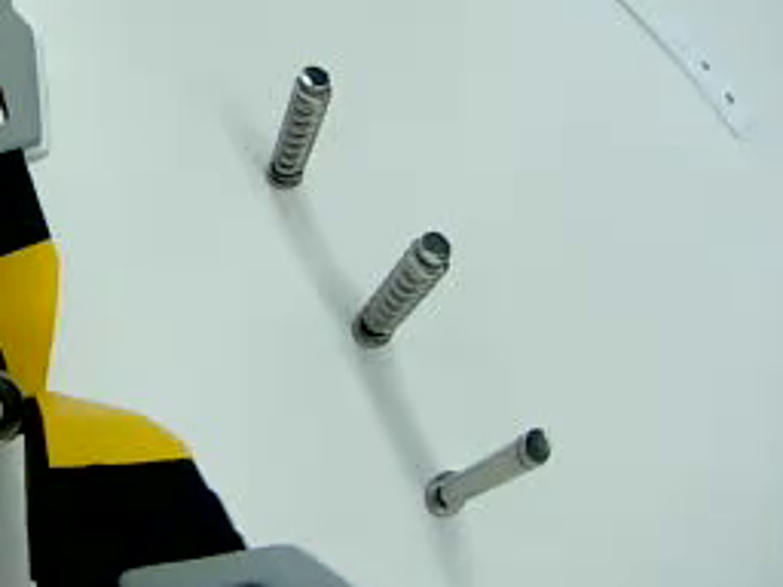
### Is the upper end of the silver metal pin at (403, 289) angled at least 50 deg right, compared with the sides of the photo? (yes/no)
No

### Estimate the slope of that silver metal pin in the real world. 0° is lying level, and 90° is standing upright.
89 deg

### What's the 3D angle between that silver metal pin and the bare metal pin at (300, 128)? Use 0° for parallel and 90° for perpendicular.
1 deg

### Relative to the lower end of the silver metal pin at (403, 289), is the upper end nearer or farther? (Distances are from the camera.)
Nearer

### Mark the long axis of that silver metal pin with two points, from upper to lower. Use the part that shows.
(443, 235) and (361, 342)

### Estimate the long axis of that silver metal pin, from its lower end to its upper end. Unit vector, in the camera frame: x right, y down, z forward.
x=0.37, y=-0.47, z=-0.80

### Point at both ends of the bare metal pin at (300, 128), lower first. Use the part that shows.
(279, 188) and (319, 68)

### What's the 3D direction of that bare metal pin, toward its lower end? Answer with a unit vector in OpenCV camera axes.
x=-0.37, y=0.46, z=0.80

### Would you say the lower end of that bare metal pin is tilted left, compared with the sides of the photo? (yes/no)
Yes

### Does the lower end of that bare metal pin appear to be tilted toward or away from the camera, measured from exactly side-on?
Away from the camera

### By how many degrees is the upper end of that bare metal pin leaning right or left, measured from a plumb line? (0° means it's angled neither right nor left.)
0 deg

